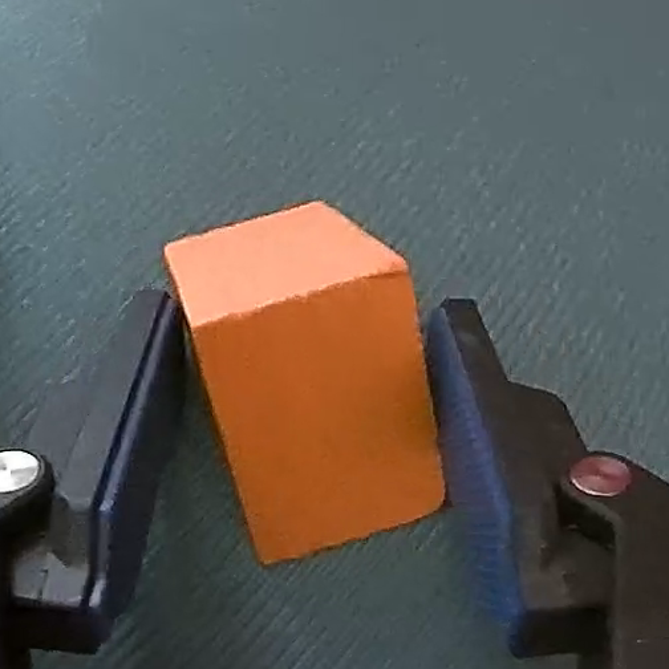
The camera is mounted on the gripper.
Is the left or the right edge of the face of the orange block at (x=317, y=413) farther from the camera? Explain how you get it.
Normal (right, down, forward): x=0.23, y=0.32, z=-0.92
Result: The right edge.
